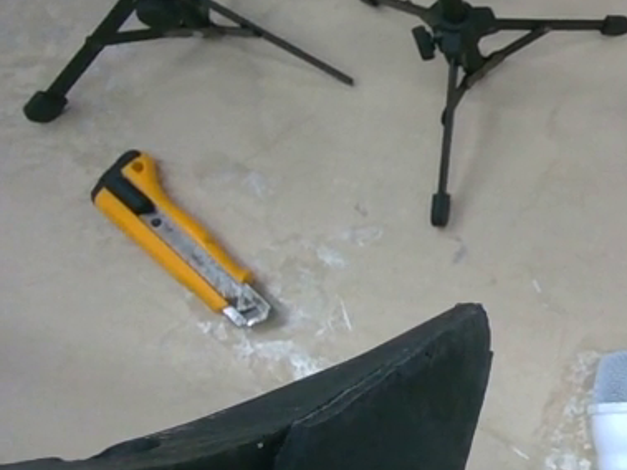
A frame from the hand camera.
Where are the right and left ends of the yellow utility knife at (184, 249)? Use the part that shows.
(262, 321) and (97, 168)
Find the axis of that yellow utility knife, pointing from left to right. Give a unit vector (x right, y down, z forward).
[0.63, 0.64, -0.44]
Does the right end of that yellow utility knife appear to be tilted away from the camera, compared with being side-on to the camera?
Nope
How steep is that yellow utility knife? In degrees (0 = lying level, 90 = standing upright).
4°
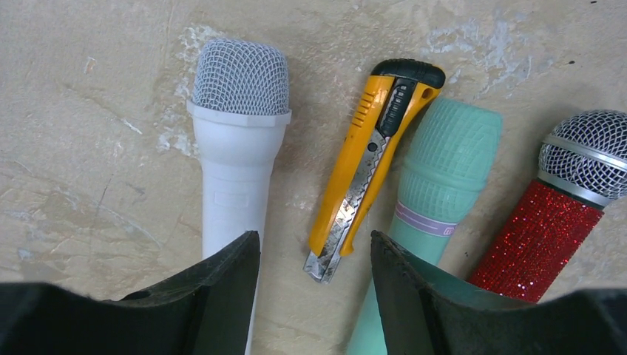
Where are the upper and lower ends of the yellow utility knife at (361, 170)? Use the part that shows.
(413, 56) and (311, 278)
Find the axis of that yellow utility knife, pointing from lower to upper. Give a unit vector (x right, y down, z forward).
[0.37, -0.88, -0.29]
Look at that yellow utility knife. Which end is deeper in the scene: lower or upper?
The lower end
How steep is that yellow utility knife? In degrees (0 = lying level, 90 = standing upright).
1°
